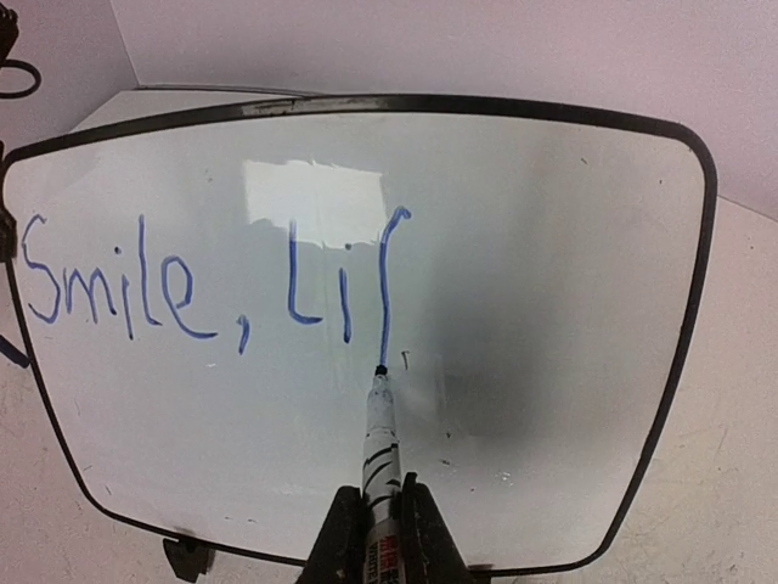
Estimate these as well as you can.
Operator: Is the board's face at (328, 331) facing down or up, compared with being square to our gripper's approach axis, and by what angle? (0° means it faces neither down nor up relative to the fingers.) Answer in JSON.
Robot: {"direction": "up", "degrees": 9}
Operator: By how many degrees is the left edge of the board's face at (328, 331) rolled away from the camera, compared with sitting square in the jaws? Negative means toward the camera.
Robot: 5
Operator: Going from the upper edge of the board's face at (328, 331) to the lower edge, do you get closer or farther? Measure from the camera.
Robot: farther
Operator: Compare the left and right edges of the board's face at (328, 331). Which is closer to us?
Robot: the right edge
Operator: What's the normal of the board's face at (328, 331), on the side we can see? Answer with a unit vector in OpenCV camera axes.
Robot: (-0.07, 0.30, -0.95)
